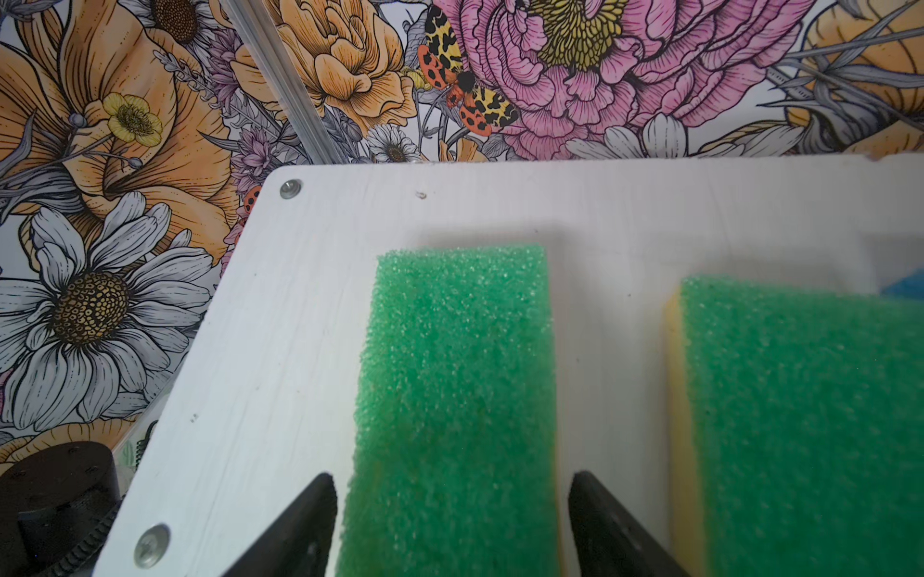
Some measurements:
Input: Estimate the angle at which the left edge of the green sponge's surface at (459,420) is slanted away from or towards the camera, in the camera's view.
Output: 5 degrees away
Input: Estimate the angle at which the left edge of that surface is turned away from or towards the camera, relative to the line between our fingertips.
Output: 6 degrees away
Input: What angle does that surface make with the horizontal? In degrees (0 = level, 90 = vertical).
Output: 3 degrees
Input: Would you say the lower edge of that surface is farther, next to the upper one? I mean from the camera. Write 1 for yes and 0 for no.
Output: 0
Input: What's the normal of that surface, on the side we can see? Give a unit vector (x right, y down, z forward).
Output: (-0.08, -0.51, -0.85)
